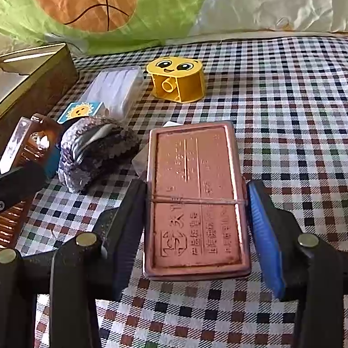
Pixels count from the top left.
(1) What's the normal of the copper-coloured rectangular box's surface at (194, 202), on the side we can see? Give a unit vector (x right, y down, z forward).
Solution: x=-0.19, y=-0.46, z=-0.87
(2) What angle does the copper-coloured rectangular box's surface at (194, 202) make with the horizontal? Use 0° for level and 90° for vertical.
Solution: 13 degrees.
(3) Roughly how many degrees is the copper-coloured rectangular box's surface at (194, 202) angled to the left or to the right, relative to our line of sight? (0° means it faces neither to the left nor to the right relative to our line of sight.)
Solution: Left by 8 degrees.
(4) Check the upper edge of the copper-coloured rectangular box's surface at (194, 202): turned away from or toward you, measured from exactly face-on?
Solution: Away.
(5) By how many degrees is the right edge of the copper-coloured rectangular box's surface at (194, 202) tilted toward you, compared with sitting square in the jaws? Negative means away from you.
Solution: 7
